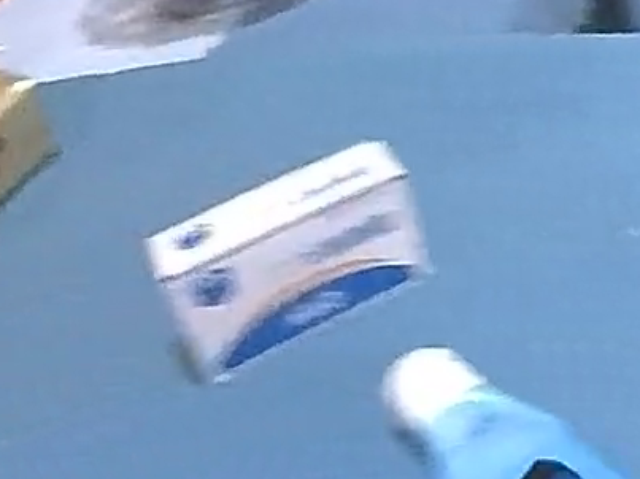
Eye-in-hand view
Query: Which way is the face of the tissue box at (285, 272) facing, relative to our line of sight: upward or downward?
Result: downward
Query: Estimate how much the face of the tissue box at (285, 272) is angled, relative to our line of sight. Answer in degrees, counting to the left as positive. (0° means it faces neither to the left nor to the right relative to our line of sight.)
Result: -18
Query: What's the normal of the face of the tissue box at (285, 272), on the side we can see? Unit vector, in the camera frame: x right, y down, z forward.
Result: (0.30, 0.45, -0.84)
